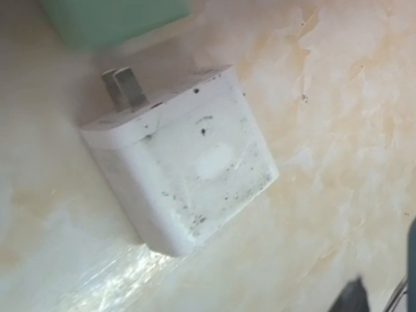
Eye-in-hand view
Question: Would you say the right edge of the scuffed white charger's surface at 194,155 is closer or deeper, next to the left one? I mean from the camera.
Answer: deeper

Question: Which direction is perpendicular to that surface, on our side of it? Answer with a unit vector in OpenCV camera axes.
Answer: (0.50, 0.07, -0.86)

